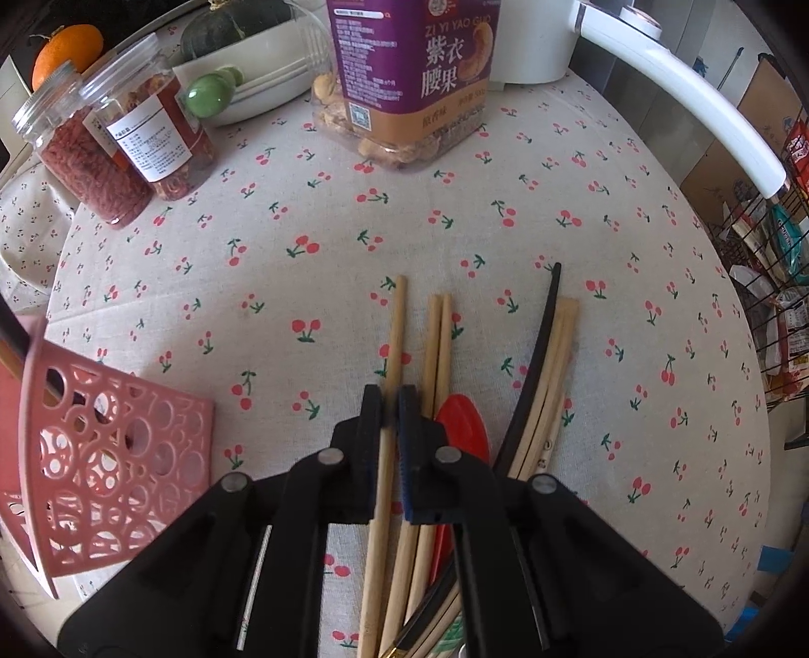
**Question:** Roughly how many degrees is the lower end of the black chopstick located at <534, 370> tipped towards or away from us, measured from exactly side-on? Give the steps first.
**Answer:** Ends: lower <499, 474>; upper <558, 262>
Axis, upper to lower (right, down, forward): (-0.39, 0.86, -0.32)
Result: 22 degrees towards

